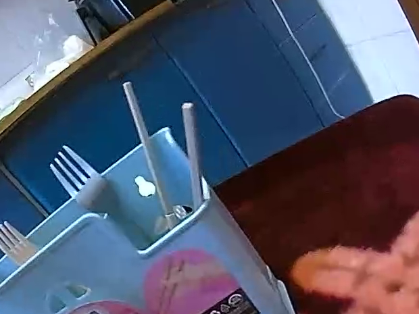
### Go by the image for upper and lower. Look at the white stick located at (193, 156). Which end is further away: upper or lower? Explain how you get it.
Ends: lower (199, 209); upper (187, 102)
Axis, upper to lower (right, down, forward): x=0.06, y=0.78, z=0.62
Result: Lower

